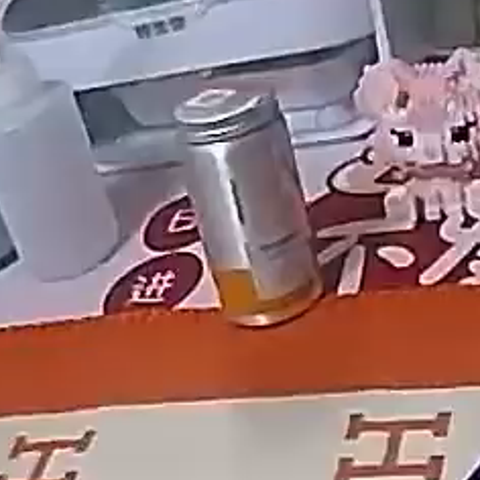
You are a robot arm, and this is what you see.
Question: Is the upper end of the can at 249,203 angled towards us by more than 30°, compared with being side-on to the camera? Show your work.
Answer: Ends: upper 225,83; lower 274,322
Axis, lower to upper (right, down, forward): [-0.22, -0.91, -0.37]
Result: Nope

